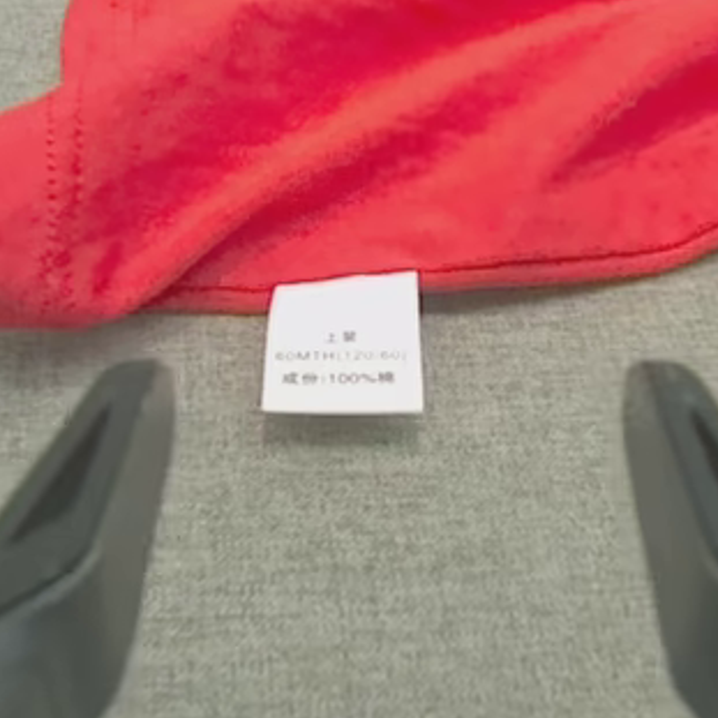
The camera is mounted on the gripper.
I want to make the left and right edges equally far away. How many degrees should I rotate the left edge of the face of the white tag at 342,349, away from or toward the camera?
turn it toward the camera by 2°
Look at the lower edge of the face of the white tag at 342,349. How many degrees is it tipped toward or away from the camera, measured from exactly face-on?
toward the camera by 37°
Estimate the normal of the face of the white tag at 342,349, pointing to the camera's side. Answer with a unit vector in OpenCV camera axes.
(-0.02, -0.60, -0.80)
